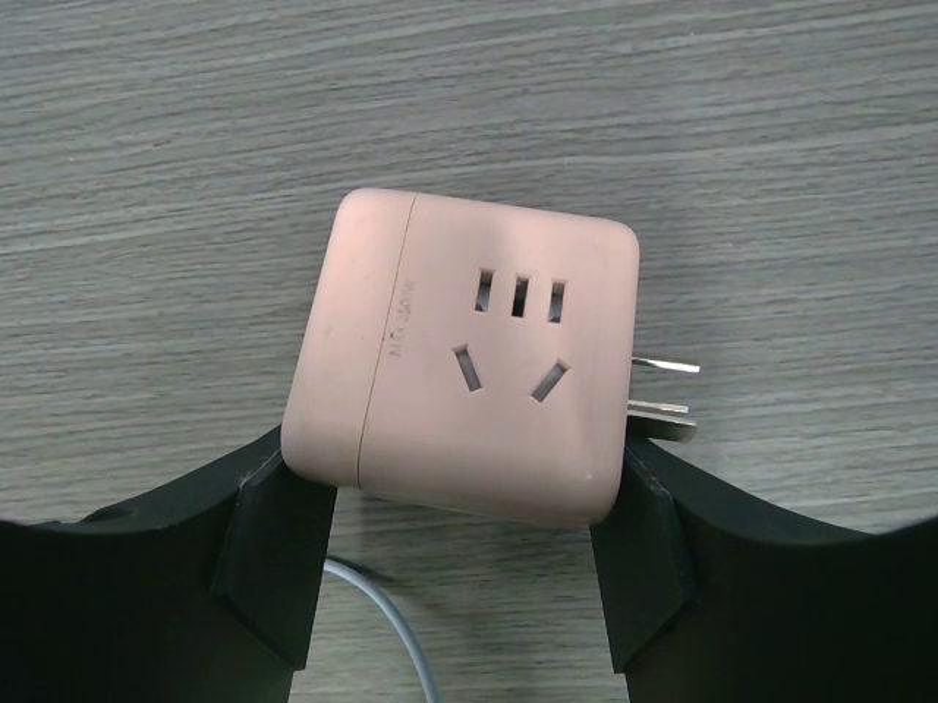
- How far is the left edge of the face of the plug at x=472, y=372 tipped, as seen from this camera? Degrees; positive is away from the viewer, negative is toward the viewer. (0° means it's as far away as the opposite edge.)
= 1
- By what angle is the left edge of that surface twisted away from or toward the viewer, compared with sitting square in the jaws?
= 1° away
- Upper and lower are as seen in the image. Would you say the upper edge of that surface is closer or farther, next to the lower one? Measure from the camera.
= Farther
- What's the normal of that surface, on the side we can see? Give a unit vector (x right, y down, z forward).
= (-0.02, -0.25, -0.97)
